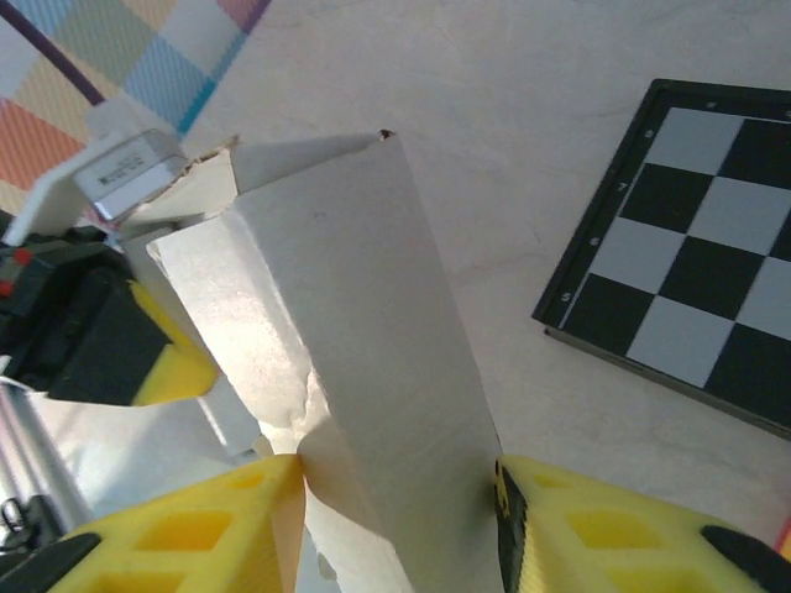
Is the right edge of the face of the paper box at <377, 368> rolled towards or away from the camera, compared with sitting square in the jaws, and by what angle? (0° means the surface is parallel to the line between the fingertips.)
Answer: 37 deg away from the camera.
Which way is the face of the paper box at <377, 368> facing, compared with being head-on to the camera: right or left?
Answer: Right.
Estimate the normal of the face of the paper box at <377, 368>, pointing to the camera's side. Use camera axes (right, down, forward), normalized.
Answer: (0.60, 0.02, -0.80)
